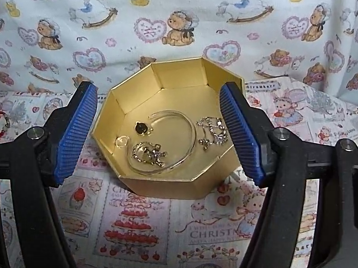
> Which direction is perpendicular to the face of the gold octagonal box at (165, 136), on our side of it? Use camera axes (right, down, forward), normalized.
[-0.19, -0.52, -0.83]
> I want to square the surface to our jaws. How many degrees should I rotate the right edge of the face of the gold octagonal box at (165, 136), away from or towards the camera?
Turn it away from the camera by 14°
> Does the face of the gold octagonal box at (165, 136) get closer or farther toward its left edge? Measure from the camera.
Farther
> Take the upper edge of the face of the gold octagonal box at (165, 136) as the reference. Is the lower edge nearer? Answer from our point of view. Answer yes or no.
Yes
